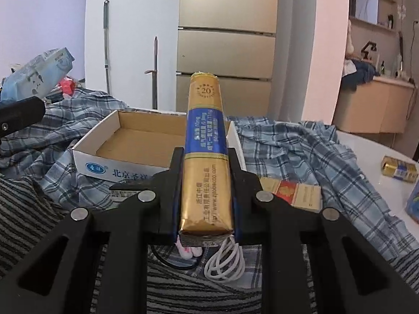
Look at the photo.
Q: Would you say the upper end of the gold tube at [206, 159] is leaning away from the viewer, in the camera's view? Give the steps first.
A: Ends: upper [205, 72]; lower [207, 245]
Axis, lower to upper (right, down, forward): [-0.02, -0.83, 0.55]
Result: yes
